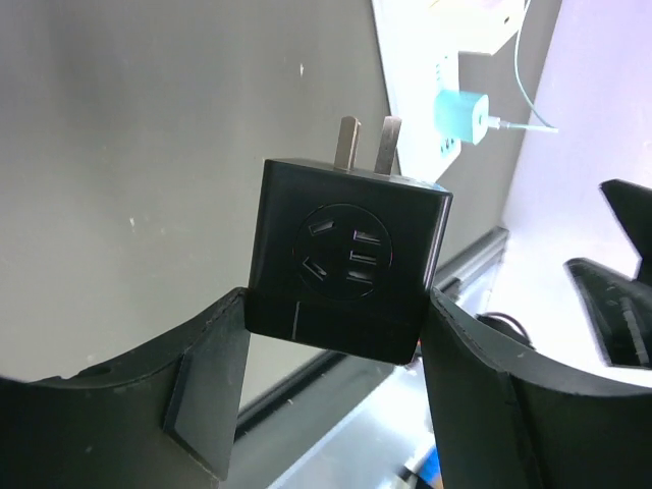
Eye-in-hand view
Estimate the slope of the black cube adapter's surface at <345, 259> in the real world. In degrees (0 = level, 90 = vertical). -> 55 degrees.
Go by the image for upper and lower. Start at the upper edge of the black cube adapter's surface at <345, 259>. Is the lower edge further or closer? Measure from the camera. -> Further.
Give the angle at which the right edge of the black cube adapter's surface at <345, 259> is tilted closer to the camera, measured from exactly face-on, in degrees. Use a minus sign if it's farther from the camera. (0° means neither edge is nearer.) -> 4
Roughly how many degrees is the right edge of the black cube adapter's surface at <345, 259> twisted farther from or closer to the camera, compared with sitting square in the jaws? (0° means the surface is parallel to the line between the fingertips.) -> Closer by 5 degrees.
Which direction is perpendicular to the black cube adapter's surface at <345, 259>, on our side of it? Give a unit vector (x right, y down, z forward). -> x=-0.12, y=0.22, z=-0.97
